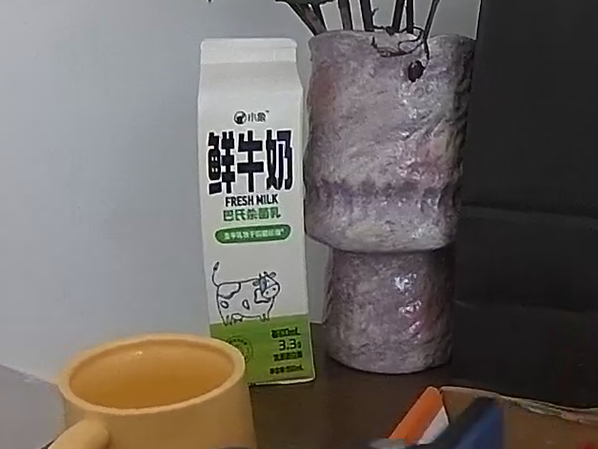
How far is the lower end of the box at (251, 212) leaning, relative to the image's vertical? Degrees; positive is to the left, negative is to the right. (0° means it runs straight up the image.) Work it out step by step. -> Ends: lower (265, 386); upper (254, 37)
Result: -2
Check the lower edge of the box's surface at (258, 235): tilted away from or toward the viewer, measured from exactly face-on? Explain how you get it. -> Normal (right, down, forward): [0.14, 0.17, -0.98]
Result: Away.
